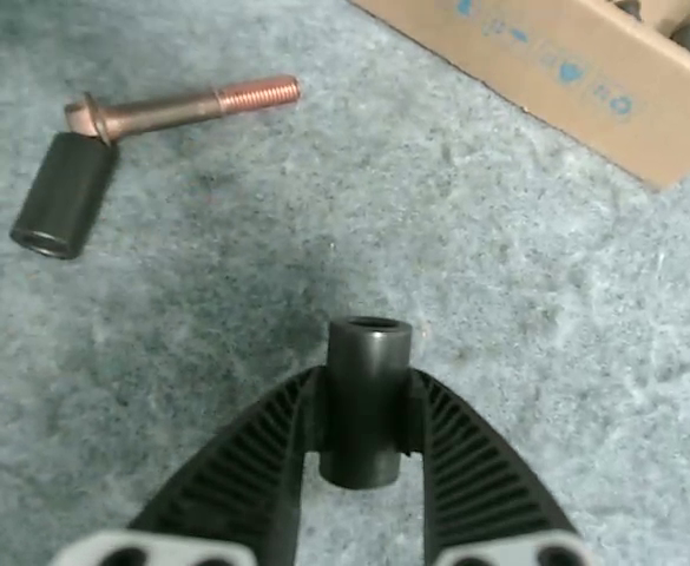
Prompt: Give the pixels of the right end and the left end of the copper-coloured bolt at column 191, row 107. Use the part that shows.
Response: column 298, row 87 and column 71, row 131

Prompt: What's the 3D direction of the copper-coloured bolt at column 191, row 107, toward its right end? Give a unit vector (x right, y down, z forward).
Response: x=0.87, y=-0.34, z=0.36

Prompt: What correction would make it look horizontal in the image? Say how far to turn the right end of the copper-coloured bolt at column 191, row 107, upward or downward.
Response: turn it down by 11°

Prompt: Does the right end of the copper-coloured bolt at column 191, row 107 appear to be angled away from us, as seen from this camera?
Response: yep

